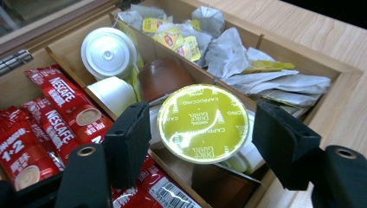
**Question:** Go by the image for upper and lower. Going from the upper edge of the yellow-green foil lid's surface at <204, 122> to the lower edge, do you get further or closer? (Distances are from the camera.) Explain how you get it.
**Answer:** Normal (right, down, forward): x=-0.07, y=-0.58, z=-0.81
Result: Closer.

